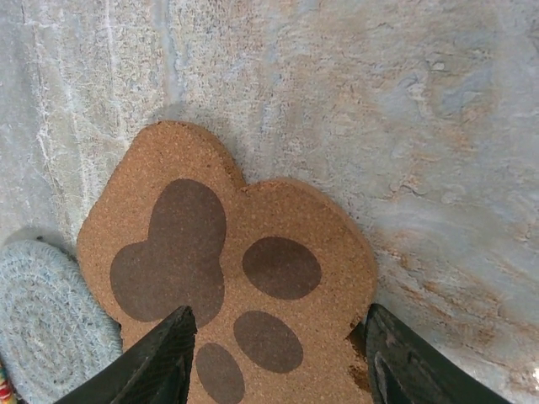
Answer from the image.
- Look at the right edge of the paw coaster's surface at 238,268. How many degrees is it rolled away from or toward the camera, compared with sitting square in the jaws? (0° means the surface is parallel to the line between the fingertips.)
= 23 degrees toward the camera.
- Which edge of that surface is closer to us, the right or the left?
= The right edge.
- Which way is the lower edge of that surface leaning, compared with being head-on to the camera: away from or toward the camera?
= Away from the camera.
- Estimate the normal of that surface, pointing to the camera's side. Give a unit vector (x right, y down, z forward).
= (-0.42, 0.18, -0.89)
